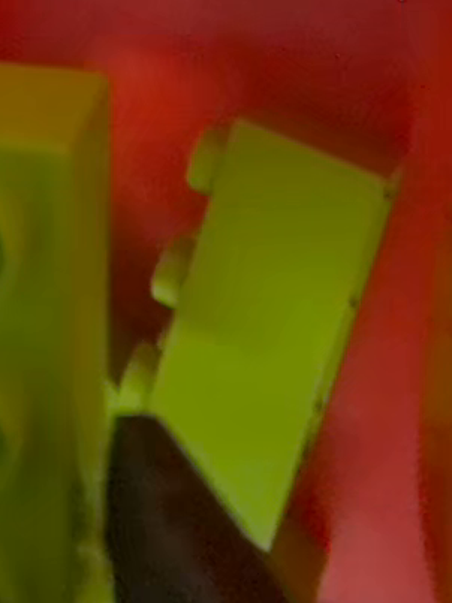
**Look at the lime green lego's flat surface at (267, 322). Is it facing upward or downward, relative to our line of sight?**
Downward

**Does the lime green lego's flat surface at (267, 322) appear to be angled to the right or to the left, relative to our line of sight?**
To the left

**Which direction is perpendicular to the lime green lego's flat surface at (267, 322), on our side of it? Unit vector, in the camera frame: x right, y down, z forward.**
[-0.24, 0.24, -0.94]

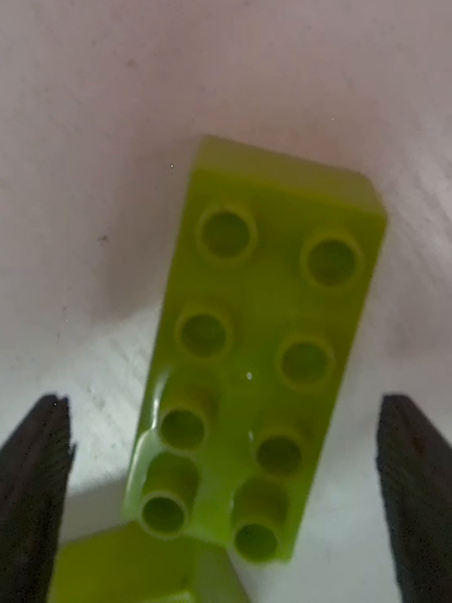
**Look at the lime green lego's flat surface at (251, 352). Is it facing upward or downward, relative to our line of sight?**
Downward

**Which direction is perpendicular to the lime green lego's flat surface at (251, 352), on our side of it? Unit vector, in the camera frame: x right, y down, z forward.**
[-0.11, 0.49, -0.87]

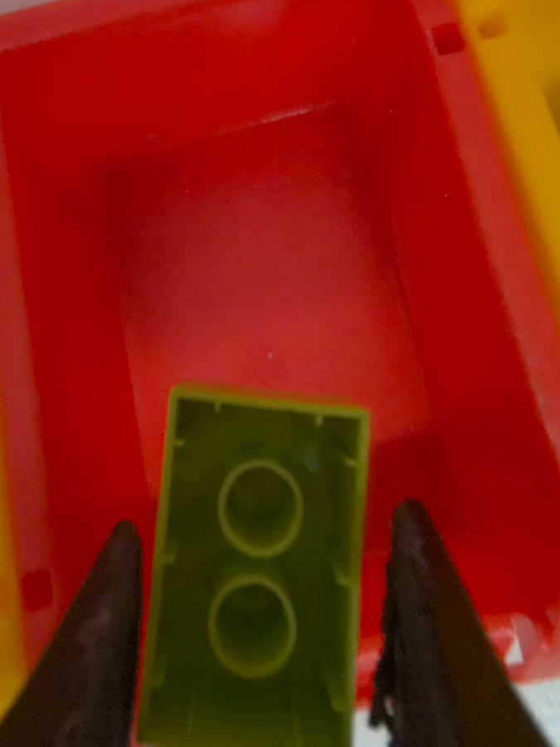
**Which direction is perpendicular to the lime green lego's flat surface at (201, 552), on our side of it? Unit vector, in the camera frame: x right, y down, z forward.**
[0.04, -0.04, -1.00]

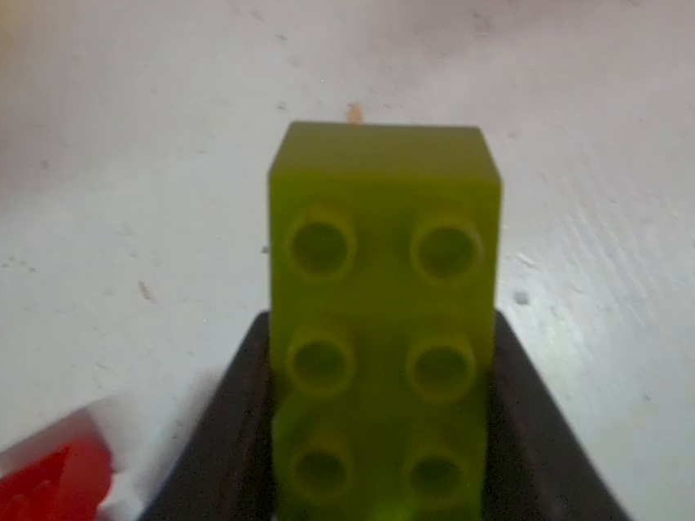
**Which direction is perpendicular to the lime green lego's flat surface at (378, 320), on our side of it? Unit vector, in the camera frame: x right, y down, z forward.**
[-0.05, 0.49, -0.87]

